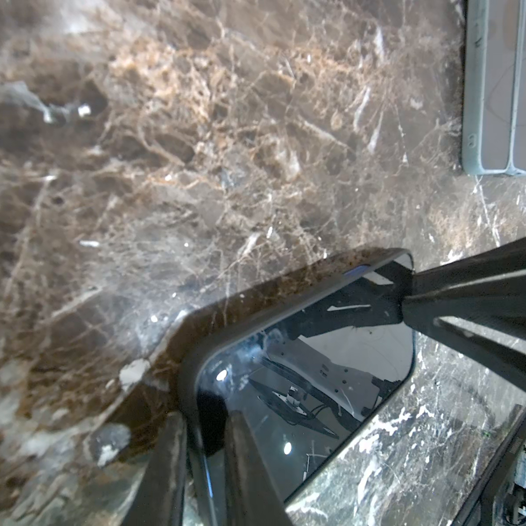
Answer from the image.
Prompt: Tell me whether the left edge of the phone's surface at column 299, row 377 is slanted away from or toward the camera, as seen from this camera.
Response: Toward the camera

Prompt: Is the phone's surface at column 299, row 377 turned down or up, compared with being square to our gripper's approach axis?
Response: Up

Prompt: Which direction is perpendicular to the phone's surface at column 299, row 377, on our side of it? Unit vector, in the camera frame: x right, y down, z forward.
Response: (0.70, 0.03, -0.71)

